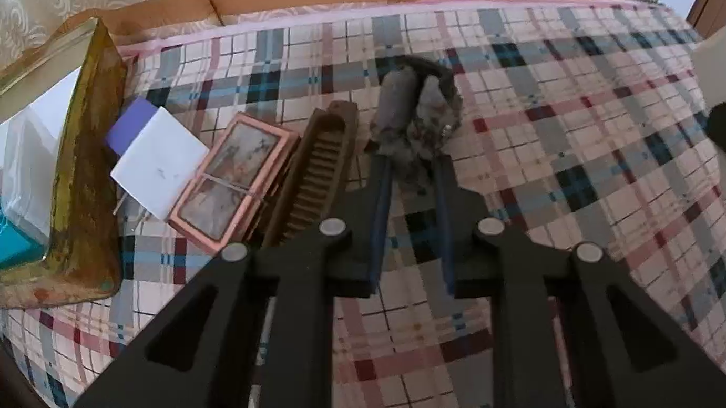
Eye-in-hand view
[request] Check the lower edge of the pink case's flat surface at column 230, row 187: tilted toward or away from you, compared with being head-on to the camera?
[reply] toward
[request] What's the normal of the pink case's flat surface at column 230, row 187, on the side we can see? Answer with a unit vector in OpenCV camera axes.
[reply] (-0.06, -0.36, -0.93)
